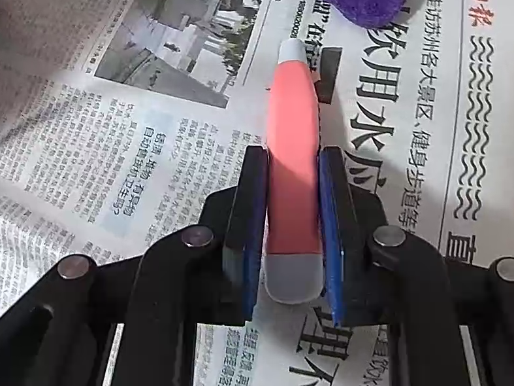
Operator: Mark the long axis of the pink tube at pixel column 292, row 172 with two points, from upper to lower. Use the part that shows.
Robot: column 291, row 39 and column 294, row 304
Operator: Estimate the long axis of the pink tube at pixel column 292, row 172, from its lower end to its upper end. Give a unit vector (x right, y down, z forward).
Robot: [0.03, -0.97, 0.25]
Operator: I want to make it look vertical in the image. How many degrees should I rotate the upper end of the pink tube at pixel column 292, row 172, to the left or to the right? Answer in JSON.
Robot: {"turn": "right", "degrees": 1}
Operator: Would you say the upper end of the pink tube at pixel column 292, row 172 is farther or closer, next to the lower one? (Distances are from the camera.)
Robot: Farther
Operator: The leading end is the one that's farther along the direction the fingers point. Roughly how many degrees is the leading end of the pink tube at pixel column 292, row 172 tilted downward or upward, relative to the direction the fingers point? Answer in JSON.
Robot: {"direction": "up", "degrees": 41}
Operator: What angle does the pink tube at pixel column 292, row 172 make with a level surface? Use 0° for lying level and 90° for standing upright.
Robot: 5°
